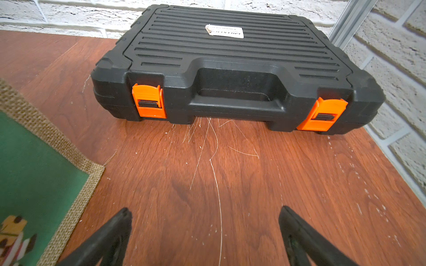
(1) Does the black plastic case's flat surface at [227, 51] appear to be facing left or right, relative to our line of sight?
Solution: Right.
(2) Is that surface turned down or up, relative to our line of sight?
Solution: Up.
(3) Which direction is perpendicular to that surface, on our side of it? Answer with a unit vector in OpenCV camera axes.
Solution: x=0.10, y=-0.59, z=-0.80
